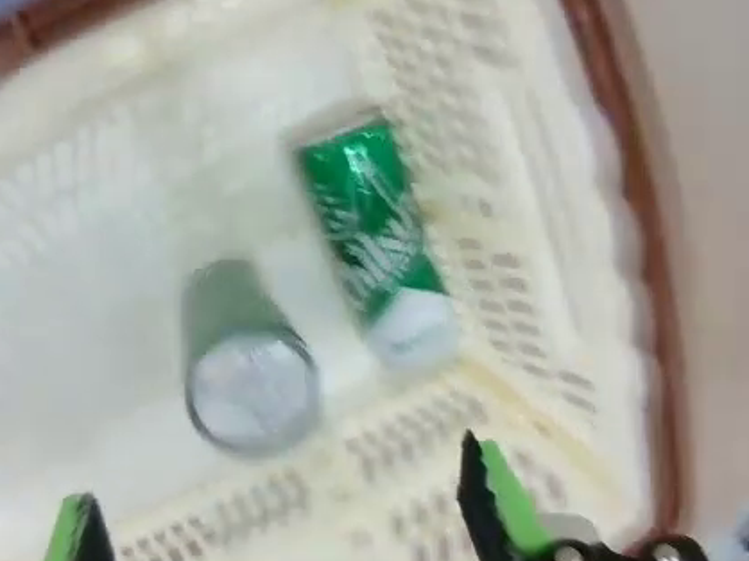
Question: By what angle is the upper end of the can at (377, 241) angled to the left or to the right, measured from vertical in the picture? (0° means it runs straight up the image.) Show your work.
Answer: Ends: upper (337, 114); lower (414, 369)
Result: 17 deg to the left

